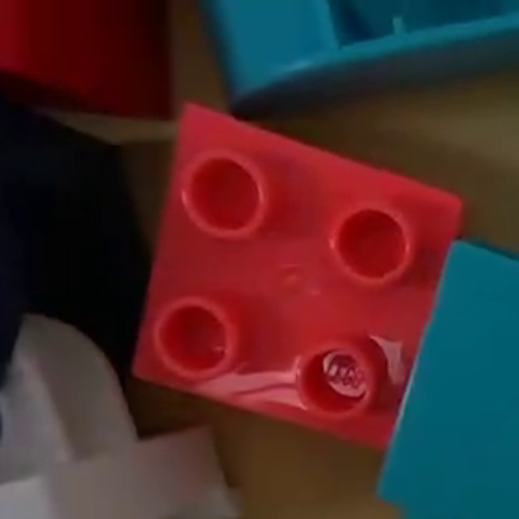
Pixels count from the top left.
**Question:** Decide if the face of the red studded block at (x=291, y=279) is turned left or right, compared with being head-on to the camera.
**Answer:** Left

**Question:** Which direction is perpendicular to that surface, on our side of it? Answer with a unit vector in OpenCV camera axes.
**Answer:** [-0.32, 0.00, -0.95]

